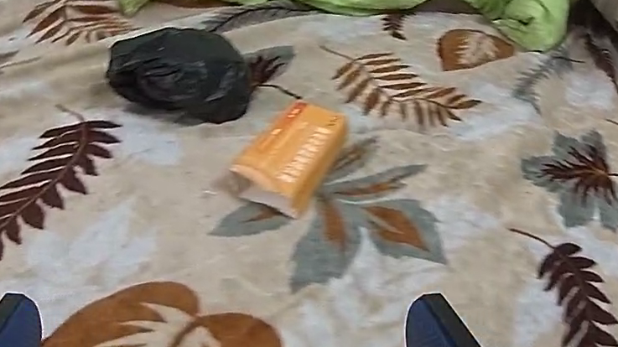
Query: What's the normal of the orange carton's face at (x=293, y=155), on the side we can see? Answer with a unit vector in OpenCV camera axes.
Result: x=0.17, y=-0.71, z=-0.68
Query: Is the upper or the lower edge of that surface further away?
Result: the upper edge
